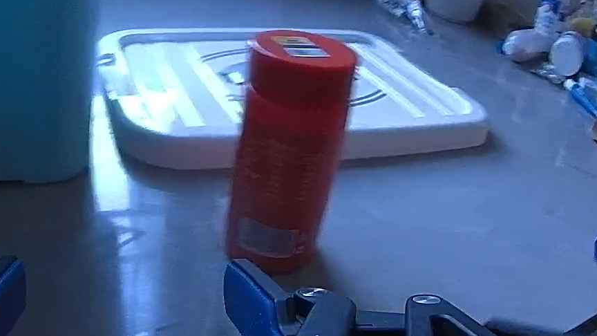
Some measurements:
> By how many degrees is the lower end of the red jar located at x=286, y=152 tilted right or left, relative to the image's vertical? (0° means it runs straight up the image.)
Left by 9°
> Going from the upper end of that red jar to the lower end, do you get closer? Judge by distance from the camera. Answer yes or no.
No
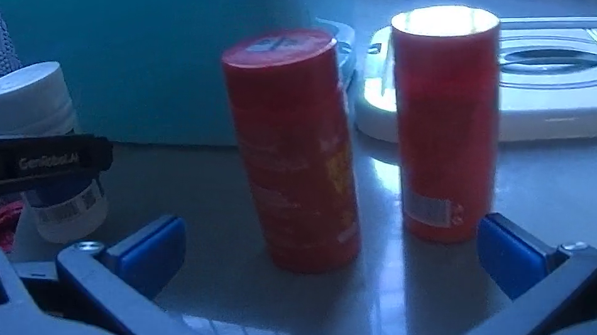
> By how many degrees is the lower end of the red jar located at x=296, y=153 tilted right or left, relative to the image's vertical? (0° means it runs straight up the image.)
Right by 9°
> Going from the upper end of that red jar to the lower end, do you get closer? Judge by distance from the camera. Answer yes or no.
No
